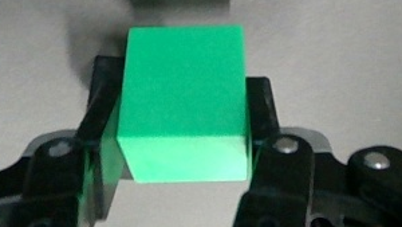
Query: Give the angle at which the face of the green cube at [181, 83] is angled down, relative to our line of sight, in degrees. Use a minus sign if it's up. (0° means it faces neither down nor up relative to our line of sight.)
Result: -28
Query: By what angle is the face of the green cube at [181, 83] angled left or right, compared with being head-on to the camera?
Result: left by 5°
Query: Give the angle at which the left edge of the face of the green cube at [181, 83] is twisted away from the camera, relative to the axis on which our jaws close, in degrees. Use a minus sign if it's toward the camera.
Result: 0
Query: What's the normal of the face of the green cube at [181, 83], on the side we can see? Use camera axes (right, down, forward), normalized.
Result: x=-0.04, y=-0.42, z=-0.90
